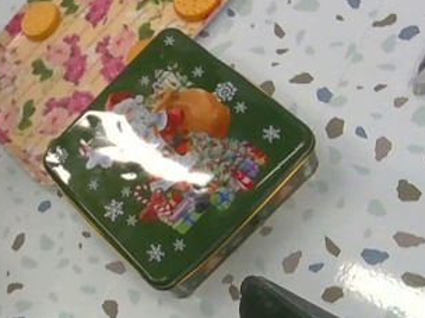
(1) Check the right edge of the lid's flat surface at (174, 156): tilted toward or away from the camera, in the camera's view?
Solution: toward
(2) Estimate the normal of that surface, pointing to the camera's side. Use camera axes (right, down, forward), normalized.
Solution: (-0.22, -0.35, -0.91)
